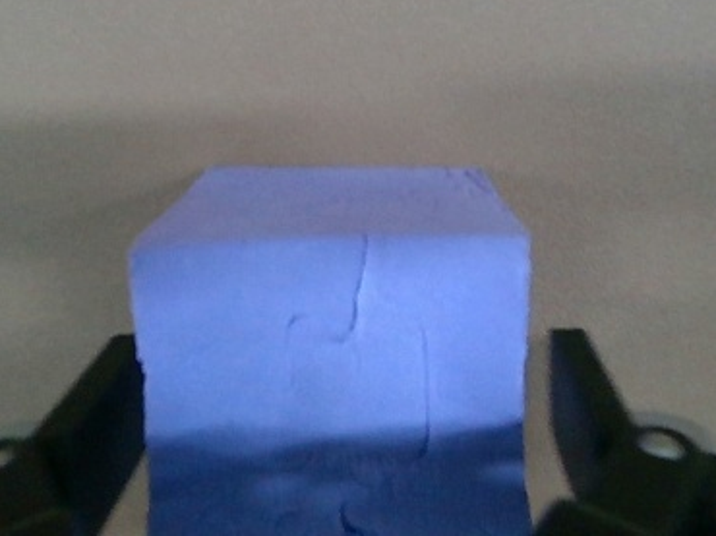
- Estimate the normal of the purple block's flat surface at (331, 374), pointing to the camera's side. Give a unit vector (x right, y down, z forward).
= (-0.02, 0.34, -0.94)
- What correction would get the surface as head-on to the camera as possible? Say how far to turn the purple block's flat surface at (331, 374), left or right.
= Turn it right by 3 degrees
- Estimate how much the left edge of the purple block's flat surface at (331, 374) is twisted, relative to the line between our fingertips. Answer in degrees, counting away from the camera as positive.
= -2
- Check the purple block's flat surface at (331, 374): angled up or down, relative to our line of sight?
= Down
